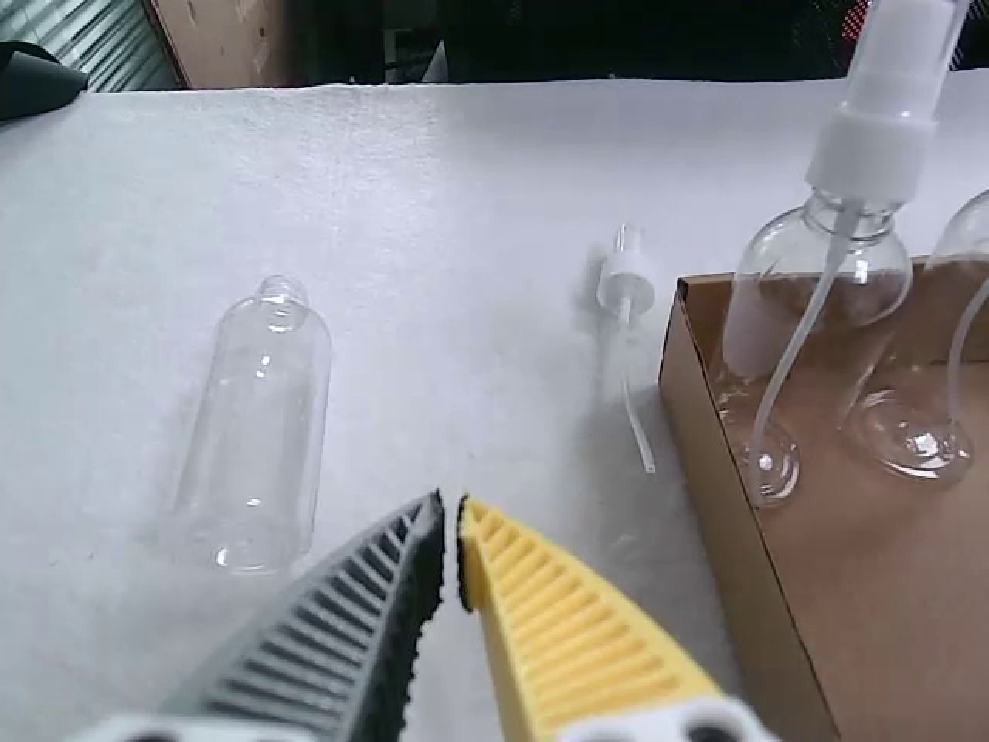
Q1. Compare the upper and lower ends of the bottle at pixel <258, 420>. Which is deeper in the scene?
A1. The upper end.

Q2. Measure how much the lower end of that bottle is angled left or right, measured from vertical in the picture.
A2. 10° left.

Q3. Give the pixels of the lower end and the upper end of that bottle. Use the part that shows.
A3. <231, 571> and <282, 277>

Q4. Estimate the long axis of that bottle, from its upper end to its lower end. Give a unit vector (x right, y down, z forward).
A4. (0.09, 0.74, -0.67)

